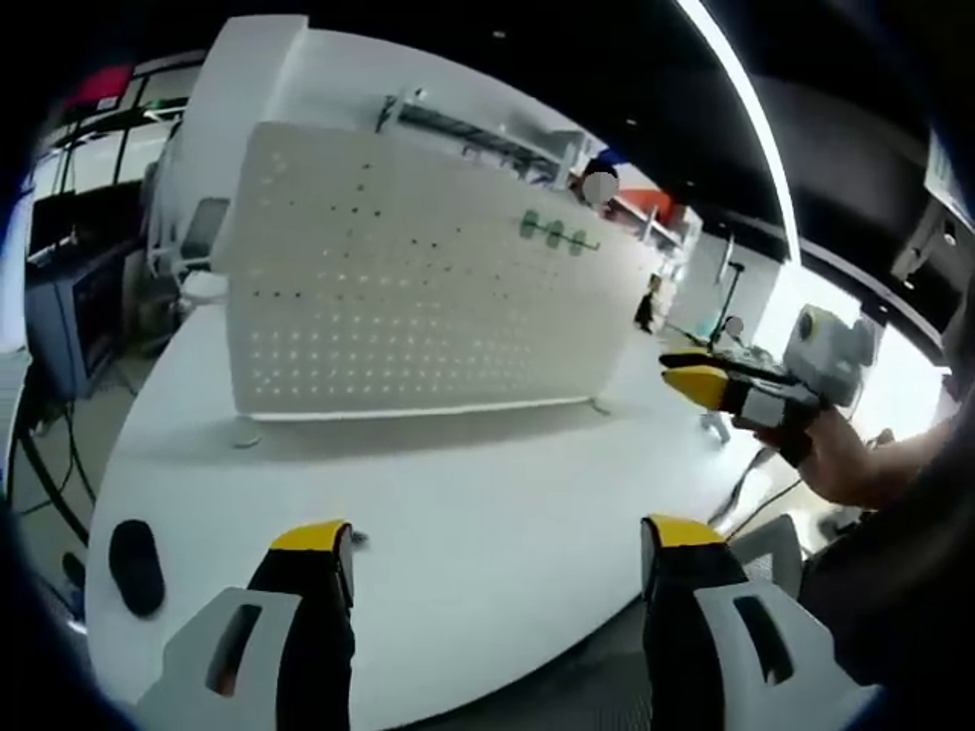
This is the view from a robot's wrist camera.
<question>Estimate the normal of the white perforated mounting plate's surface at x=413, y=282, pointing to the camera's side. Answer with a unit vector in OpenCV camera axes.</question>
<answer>x=0.48, y=0.49, z=-0.73</answer>
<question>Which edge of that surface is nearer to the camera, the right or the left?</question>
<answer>the left edge</answer>
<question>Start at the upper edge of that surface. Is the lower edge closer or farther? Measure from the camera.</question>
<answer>farther</answer>
